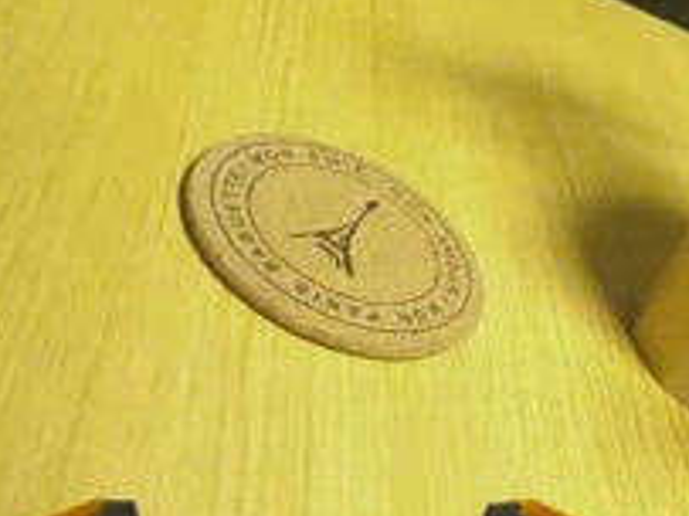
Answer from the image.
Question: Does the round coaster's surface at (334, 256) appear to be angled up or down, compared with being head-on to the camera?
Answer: Up

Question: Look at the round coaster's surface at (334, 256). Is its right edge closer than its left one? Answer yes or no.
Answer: No

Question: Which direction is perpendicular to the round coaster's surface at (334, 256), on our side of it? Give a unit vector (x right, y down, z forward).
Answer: (0.45, -0.67, -0.59)

